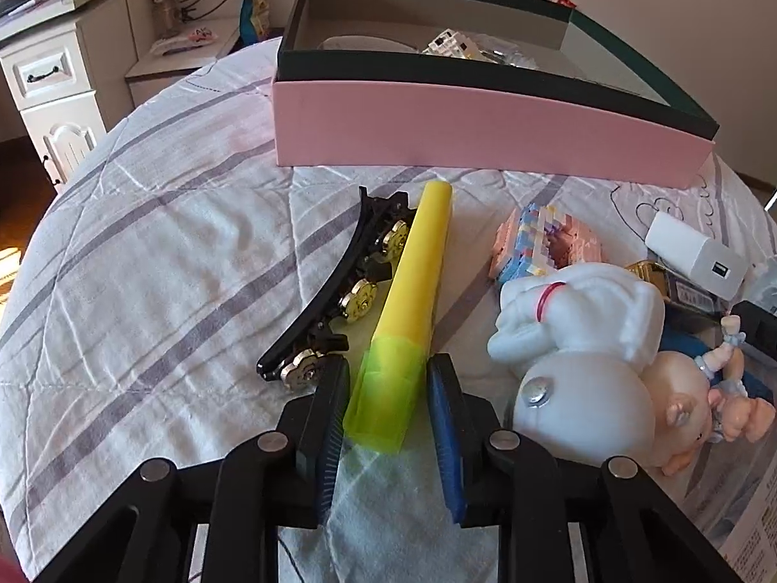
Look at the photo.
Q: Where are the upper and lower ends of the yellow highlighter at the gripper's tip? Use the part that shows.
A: column 443, row 181 and column 369, row 449
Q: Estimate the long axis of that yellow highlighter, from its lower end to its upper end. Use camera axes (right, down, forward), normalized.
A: [0.25, -0.79, 0.57]
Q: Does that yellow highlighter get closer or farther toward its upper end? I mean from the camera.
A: farther
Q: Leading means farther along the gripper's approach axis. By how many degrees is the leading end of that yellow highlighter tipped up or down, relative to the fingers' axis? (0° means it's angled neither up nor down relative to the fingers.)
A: up by 35°
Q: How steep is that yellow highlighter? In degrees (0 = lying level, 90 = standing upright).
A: 1°
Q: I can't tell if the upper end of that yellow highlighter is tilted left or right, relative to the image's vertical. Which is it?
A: right
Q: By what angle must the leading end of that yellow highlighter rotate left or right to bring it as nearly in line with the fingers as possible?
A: turn it left by 18°
